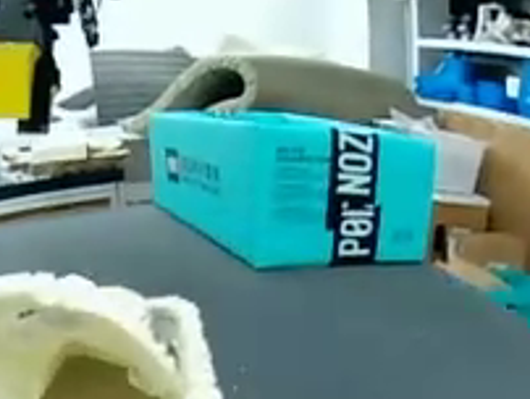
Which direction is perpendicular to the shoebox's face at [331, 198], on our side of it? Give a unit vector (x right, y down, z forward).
(0.45, 0.18, -0.87)
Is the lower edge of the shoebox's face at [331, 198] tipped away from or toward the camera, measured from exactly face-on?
Away from the camera
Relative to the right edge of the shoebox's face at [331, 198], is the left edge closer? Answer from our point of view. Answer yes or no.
Yes
